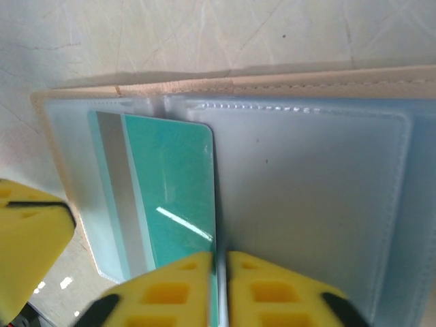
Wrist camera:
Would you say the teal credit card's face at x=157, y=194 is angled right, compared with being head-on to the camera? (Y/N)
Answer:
N
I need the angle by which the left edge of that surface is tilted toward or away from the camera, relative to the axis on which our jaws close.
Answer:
Away by 31 degrees
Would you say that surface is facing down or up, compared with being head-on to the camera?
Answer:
Down
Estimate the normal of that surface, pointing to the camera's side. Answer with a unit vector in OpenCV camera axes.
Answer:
x=-0.52, y=0.34, z=-0.78
